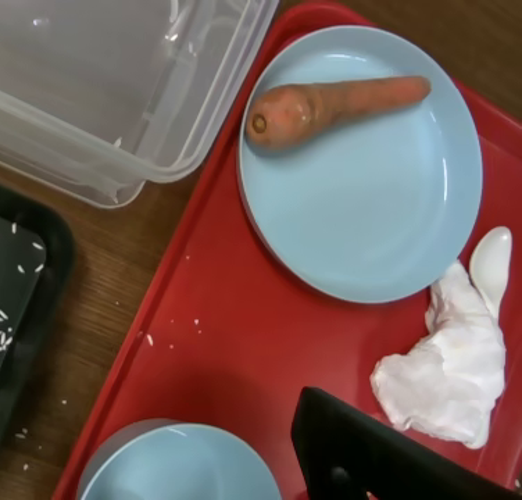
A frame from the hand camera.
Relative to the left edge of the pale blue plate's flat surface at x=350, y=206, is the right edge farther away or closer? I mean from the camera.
farther away
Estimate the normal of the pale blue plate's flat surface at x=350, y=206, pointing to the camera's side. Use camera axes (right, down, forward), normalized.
x=0.53, y=-0.05, z=-0.84
